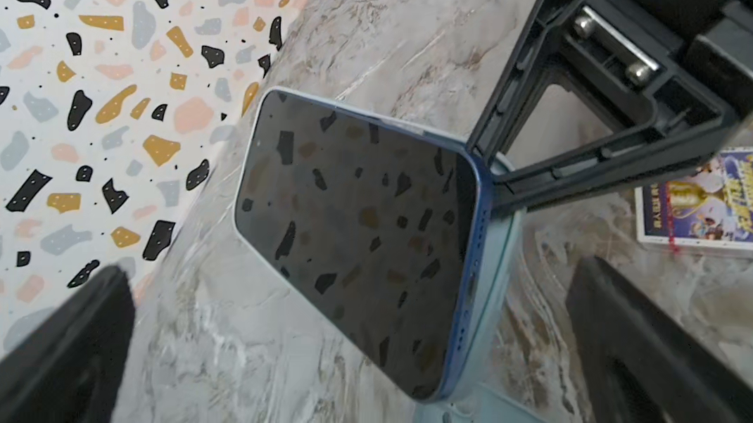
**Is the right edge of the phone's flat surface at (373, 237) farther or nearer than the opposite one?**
nearer

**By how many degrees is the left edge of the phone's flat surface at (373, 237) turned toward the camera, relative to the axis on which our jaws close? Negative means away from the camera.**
-45

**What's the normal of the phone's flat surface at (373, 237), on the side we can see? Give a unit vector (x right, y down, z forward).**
x=-0.67, y=-0.08, z=-0.74

